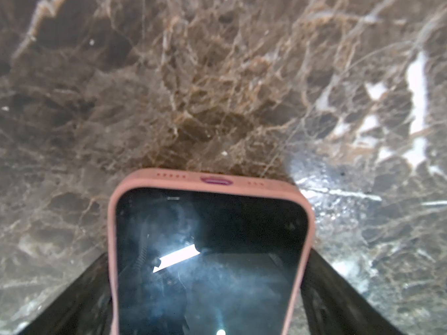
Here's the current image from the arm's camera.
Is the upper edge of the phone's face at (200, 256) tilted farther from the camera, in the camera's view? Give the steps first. Normal (right, down, forward): x=0.10, y=0.43, z=-0.90
Result: no
